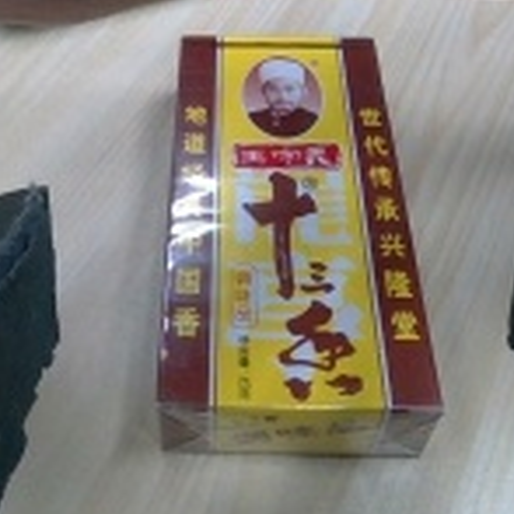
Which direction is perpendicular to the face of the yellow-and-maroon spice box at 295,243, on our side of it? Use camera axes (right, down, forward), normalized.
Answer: [0.04, -0.58, -0.82]
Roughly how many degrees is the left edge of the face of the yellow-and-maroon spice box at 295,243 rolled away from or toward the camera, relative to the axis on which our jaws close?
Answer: 0°
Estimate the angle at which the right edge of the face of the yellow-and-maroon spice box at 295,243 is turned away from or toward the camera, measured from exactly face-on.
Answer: Away from the camera by 6°
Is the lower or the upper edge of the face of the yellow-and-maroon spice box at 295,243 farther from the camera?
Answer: The upper edge
